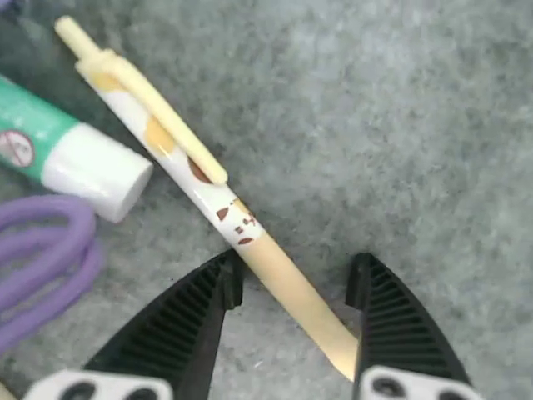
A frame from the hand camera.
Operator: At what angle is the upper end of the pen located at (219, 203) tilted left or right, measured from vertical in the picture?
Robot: 40° left
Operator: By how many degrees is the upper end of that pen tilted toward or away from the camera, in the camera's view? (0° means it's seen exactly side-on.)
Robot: 9° toward the camera
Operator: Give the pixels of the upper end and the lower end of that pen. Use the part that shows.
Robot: (62, 16) and (360, 372)
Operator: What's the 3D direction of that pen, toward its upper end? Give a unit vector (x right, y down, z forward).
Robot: x=-0.62, y=-0.77, z=-0.18
